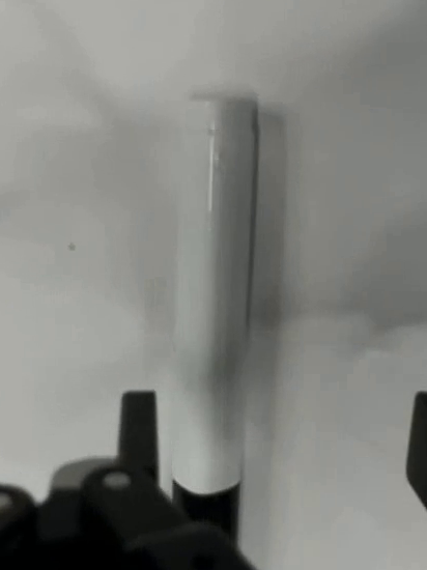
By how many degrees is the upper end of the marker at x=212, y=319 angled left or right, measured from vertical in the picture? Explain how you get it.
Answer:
Ends: upper x=222, y=95; lower x=201, y=536
Result: Right by 3 degrees.
